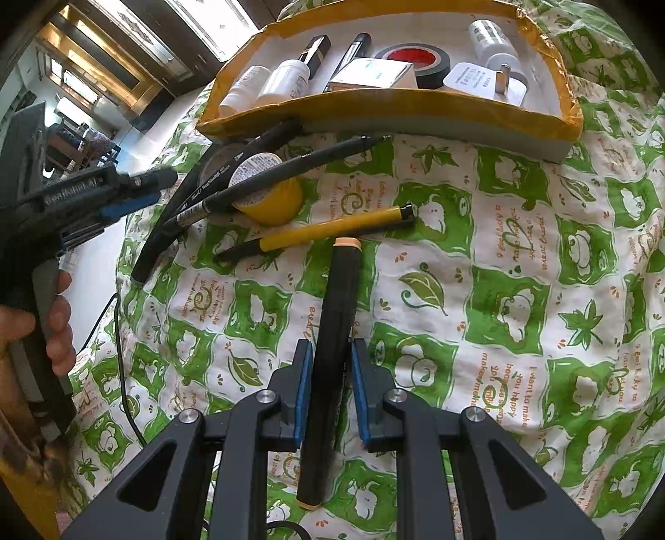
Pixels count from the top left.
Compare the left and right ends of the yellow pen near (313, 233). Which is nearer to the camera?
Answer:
The right end.
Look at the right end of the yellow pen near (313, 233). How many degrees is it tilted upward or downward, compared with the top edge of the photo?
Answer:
Upward by 13 degrees.
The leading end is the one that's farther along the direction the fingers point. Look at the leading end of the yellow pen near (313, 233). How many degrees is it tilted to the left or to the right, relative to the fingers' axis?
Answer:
To the left by 71 degrees.
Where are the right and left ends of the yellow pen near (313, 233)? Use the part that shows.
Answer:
(414, 214) and (213, 258)
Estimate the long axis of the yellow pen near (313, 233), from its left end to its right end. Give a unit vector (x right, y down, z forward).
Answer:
x=0.92, y=-0.14, z=-0.35
